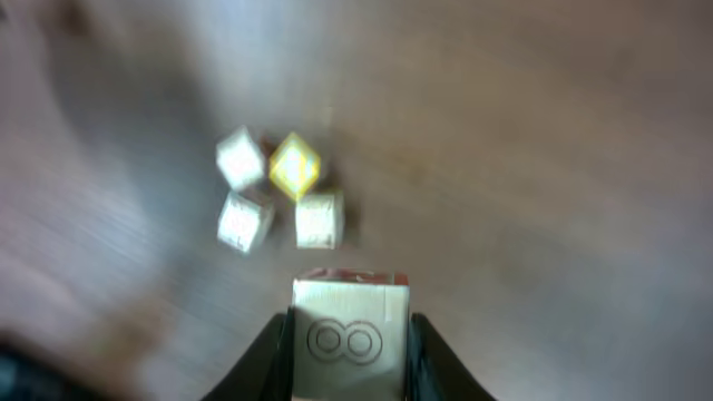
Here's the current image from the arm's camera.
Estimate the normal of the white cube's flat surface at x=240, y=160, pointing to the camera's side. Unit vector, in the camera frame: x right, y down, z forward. (-0.18, 0.19, -0.97)
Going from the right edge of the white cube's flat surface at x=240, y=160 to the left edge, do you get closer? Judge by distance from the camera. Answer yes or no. No.
